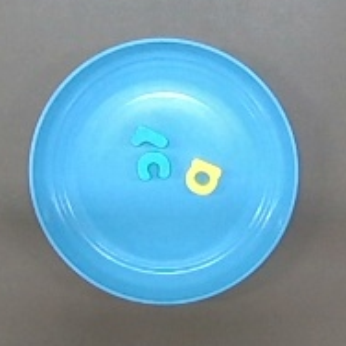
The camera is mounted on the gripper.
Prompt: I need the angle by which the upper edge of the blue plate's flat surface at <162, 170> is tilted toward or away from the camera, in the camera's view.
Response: 7 degrees toward

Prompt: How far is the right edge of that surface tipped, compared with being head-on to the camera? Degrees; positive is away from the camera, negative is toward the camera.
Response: -2

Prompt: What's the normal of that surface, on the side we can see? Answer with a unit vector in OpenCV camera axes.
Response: x=-0.01, y=0.13, z=-0.99

